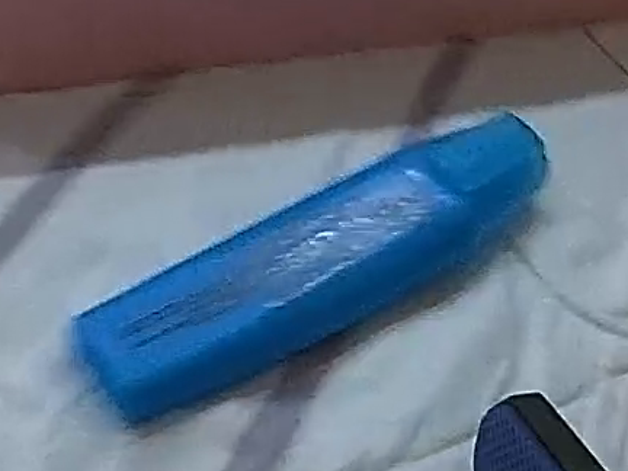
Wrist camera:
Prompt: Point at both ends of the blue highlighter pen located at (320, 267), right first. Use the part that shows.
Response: (540, 140) and (93, 385)

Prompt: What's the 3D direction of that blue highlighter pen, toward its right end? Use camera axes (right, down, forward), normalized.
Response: (0.79, -0.41, 0.46)

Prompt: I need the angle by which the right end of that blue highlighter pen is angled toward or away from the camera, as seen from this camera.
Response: Away by 29 deg.

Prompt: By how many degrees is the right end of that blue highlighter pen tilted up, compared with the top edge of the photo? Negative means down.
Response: 29

